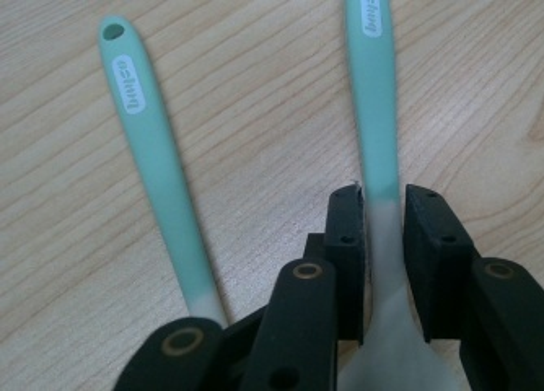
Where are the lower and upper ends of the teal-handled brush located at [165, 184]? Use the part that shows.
[214, 330] and [111, 16]
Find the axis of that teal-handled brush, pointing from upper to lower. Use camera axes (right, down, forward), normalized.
[0.35, 0.89, -0.28]
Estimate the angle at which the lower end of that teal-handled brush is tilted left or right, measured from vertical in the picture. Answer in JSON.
{"direction": "right", "degrees": 18}
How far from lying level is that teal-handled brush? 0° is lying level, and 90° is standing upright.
2 deg.
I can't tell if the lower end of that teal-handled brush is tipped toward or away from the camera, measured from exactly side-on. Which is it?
Toward.
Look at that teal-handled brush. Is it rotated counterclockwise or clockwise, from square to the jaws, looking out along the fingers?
Counterclockwise.
